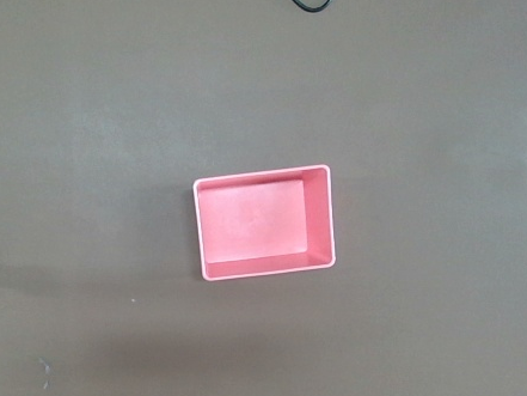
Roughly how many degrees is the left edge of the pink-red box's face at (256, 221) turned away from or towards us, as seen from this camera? 11 degrees towards us
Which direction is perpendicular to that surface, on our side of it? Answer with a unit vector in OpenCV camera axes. x=0.20, y=0.00, z=-0.98
